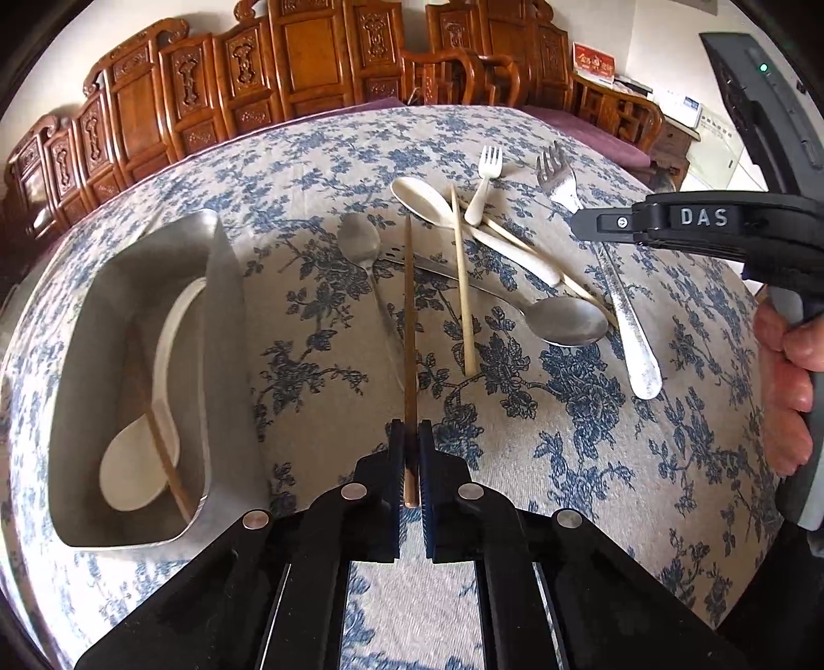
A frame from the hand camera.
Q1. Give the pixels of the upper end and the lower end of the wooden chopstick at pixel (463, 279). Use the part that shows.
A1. (452, 184) and (470, 376)

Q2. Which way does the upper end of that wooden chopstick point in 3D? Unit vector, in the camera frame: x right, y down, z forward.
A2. (0.04, -0.82, 0.57)

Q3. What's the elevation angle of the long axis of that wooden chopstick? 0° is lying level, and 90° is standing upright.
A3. 2 deg.

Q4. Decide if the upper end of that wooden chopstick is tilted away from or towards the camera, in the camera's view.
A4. Away from the camera.

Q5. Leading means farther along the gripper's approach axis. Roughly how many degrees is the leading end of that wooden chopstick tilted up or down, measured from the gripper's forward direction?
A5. 43 deg up.

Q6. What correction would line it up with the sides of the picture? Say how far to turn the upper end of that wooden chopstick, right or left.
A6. Turn it 5 deg right.

